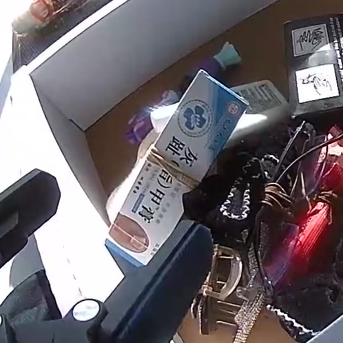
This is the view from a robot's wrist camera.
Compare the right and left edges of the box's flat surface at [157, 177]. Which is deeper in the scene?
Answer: Left
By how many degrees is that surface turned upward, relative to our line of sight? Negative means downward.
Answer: -9
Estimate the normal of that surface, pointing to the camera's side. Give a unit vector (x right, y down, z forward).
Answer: [-0.23, 0.14, -0.96]
